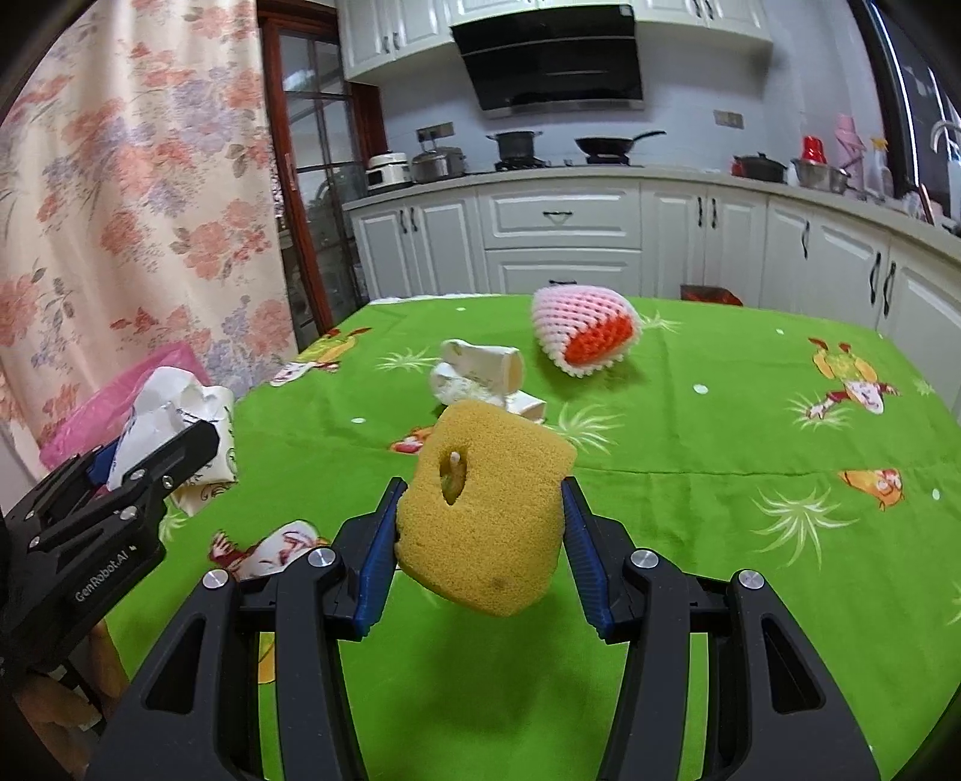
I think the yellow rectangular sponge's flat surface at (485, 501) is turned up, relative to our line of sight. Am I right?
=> Yes.
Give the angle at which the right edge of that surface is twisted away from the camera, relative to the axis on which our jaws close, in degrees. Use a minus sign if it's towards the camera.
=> 5
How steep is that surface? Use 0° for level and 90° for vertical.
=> 28 degrees.
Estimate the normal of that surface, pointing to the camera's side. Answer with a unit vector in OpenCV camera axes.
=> (0.09, -0.53, -0.84)
